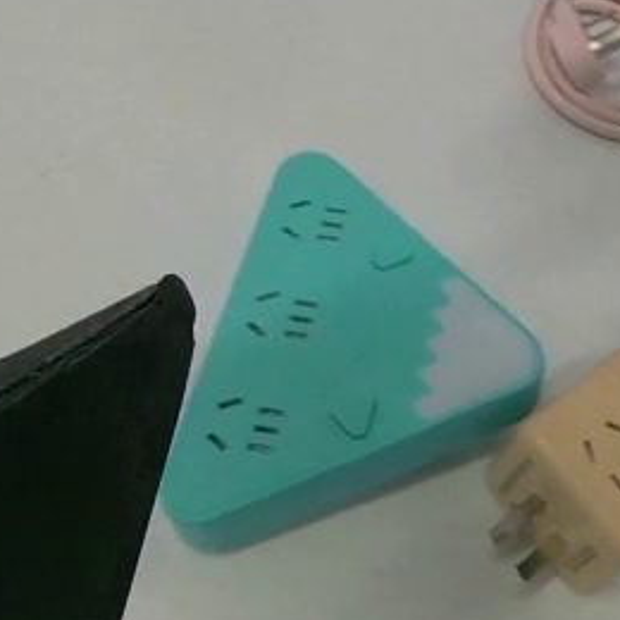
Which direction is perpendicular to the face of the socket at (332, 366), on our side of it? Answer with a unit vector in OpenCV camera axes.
(-0.10, -0.49, -0.87)
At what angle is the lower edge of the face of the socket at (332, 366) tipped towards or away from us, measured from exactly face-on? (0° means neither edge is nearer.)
Towards by 26 degrees
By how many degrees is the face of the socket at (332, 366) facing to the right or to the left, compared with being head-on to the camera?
Left by 5 degrees
